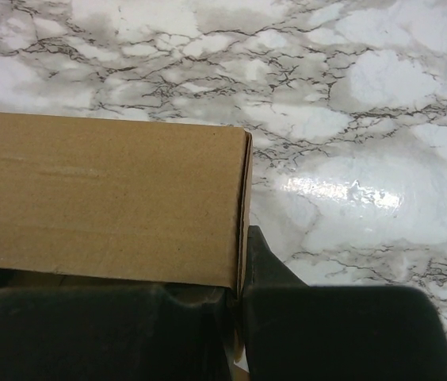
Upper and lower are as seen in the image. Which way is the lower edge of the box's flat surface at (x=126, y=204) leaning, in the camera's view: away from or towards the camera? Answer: towards
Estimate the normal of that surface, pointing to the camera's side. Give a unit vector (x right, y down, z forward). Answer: x=-0.04, y=-0.56, z=-0.83
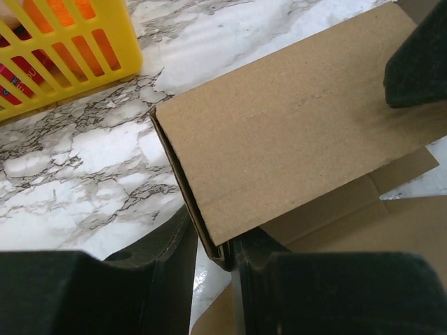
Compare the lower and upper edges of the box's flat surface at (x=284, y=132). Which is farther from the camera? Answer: upper
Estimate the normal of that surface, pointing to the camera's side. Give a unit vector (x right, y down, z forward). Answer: x=-0.11, y=-0.40, z=-0.91
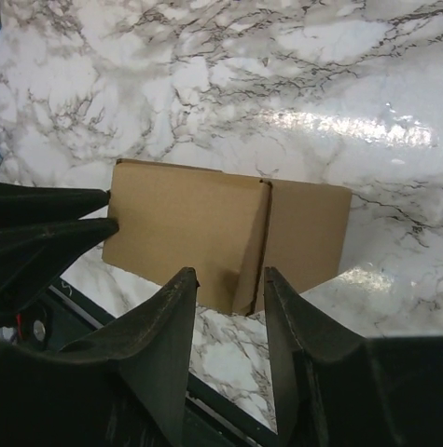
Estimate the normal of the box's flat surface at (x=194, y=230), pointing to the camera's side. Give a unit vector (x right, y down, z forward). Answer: x=-0.64, y=-0.06, z=-0.76
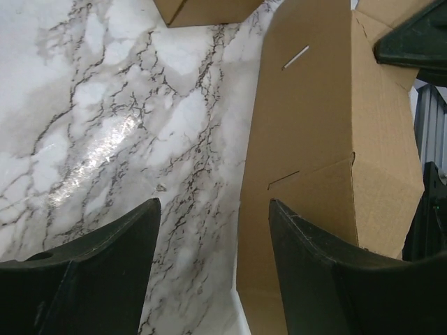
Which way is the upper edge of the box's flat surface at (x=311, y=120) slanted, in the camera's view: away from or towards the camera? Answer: away
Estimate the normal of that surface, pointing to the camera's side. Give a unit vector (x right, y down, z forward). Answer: x=-0.85, y=-0.33, z=-0.41
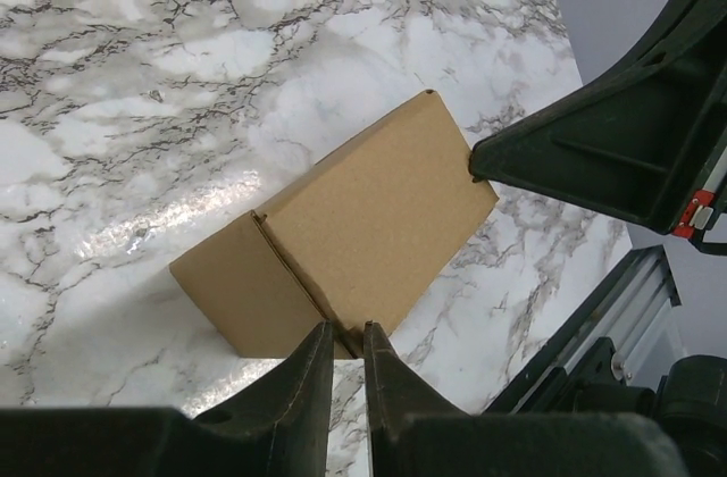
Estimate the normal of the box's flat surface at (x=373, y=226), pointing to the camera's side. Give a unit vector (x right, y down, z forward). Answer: x=0.59, y=-0.19, z=-0.78
